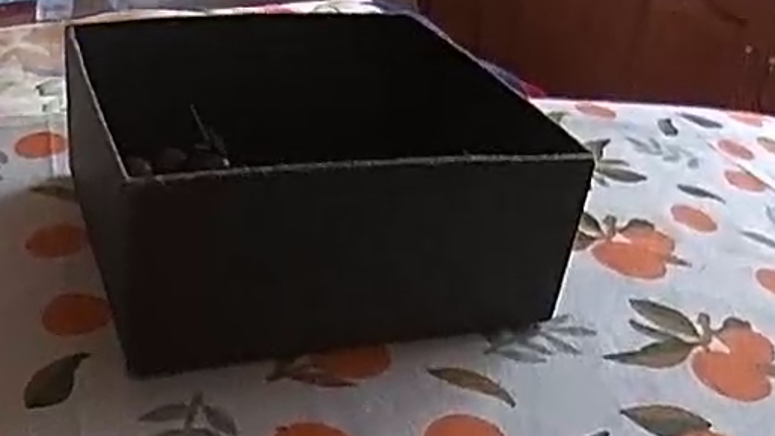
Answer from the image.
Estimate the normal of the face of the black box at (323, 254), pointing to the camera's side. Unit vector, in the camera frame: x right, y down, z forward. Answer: (0.39, 0.49, -0.78)
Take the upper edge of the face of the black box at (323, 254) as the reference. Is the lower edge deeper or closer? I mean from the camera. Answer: Deeper
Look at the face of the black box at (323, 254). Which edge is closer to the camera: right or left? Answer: Left
